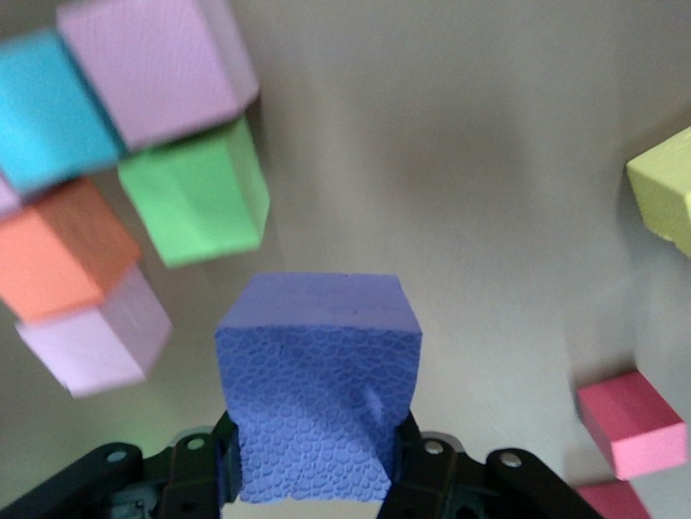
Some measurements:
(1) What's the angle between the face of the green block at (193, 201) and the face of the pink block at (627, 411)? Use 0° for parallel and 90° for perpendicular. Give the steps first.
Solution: Normal (right, down, forward): x=0.04, y=0.54, z=-0.84
Other normal: x=-0.39, y=-0.75, z=-0.54
Result: 89 deg
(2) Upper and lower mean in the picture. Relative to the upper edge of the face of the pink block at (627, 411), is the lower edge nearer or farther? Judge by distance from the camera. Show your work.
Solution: Normal (right, down, forward): x=-0.39, y=-0.75, z=-0.54
Result: Nearer
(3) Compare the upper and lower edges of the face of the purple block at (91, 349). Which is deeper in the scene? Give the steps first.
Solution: Normal (right, down, forward): x=0.12, y=0.48, z=-0.87
Result: Lower
